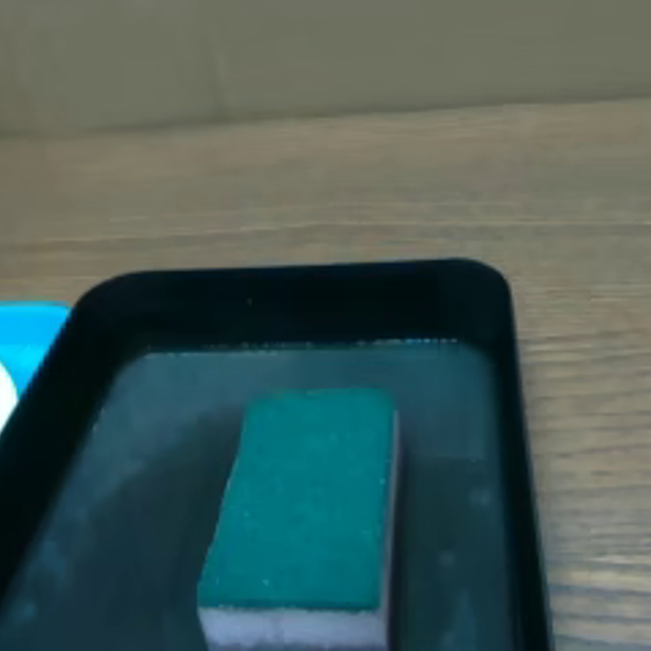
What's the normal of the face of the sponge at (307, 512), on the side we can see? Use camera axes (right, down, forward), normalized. [-0.14, -0.79, -0.59]
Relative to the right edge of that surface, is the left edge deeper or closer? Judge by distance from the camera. deeper
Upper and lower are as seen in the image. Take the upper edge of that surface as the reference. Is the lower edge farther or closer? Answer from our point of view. closer
